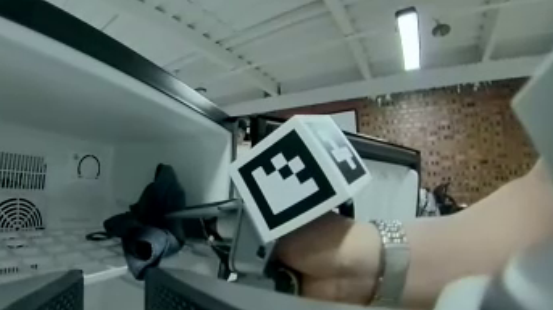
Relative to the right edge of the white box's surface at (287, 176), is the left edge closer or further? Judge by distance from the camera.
further
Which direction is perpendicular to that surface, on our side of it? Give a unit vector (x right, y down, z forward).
(-0.27, -0.13, -0.95)
